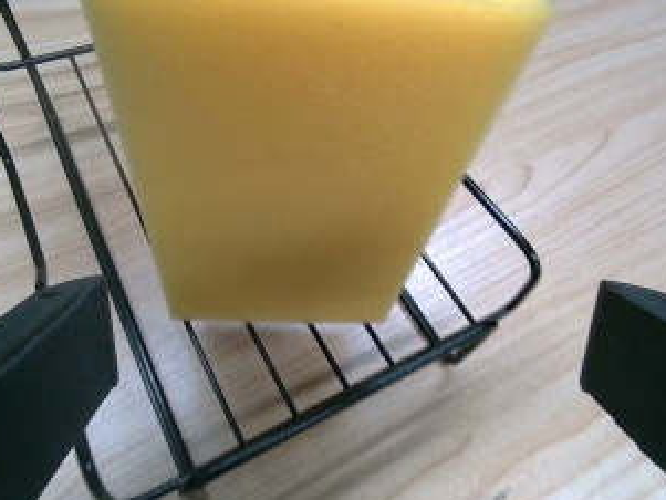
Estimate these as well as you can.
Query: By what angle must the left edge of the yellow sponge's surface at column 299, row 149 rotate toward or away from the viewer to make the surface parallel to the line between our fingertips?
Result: Turn it 1° away from the viewer
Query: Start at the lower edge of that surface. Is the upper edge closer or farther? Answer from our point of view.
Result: Closer
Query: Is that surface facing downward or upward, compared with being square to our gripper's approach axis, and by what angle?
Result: 39° downward
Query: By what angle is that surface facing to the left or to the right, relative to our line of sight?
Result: 2° to the right
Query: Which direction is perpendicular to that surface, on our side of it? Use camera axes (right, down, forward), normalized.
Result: [0.06, 0.82, -0.57]
